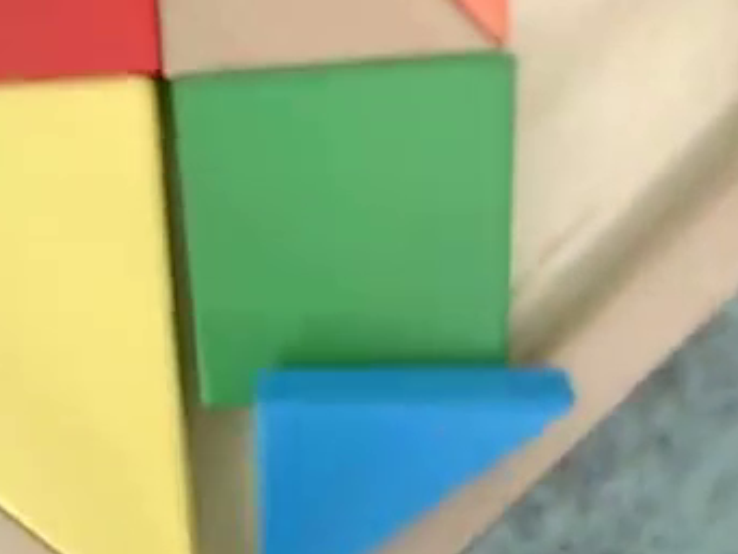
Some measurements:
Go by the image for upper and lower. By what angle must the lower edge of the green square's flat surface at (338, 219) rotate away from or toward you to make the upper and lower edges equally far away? Turn it 9° toward me
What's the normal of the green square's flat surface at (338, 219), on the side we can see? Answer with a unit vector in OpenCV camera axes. (0.02, 0.20, -0.98)
